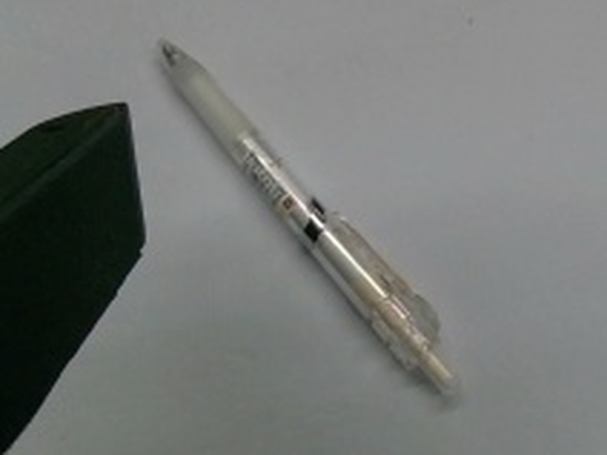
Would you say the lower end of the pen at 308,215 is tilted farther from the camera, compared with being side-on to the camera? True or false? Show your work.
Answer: Ends: lower 462,388; upper 156,45
Axis, upper to lower (right, down, forward): (0.61, 0.70, -0.37)
Result: false
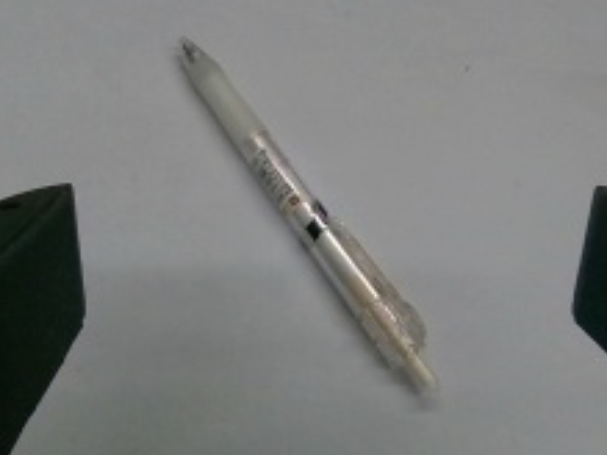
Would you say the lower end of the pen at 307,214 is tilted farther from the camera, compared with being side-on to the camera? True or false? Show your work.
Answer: Ends: lower 438,386; upper 177,45
Axis, upper to lower (right, down, forward): (0.56, 0.75, -0.36)
Result: false
